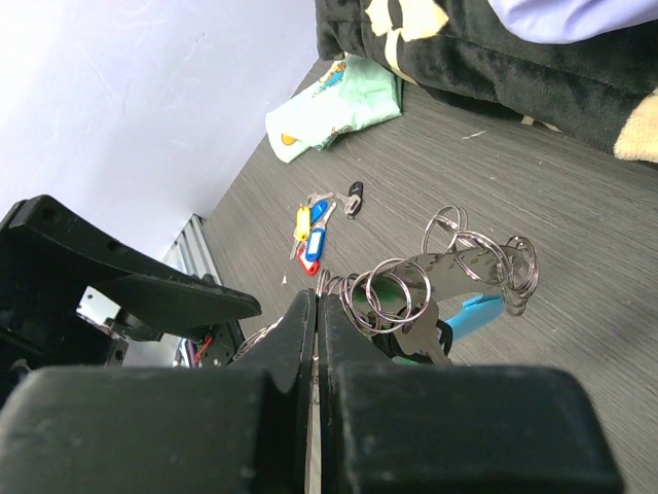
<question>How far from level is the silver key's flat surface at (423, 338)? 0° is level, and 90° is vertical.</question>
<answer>79 degrees.</answer>
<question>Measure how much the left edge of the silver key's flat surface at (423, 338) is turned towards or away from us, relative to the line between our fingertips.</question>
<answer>29 degrees towards us.</answer>
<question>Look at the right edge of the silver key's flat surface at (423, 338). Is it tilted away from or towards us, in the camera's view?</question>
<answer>Away from us.</answer>
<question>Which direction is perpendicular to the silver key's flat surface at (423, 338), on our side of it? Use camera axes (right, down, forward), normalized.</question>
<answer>x=0.49, y=0.05, z=-0.87</answer>
